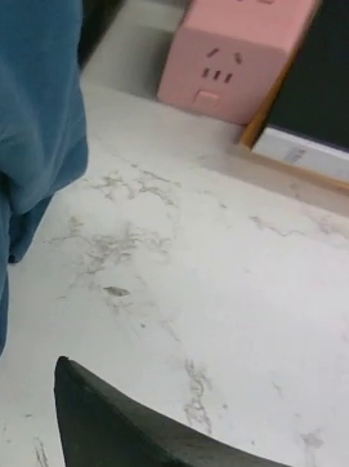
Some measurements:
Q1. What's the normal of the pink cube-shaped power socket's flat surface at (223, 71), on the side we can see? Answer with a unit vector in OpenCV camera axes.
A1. x=-0.31, y=0.79, z=-0.53

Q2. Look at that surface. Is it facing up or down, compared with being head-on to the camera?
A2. Down

